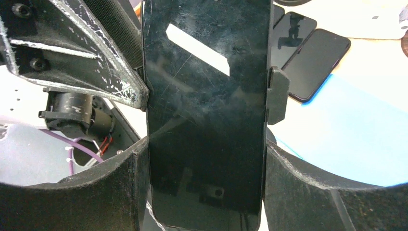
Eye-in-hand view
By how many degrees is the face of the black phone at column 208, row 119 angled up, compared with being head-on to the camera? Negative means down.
-14
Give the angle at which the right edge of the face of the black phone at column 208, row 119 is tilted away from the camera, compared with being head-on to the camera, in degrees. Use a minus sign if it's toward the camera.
-11
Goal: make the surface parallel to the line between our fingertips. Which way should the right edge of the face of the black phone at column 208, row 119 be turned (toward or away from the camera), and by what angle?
turn it away from the camera by 10°
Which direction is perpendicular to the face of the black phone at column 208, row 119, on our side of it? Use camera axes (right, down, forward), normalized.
[-0.20, 0.21, -0.96]
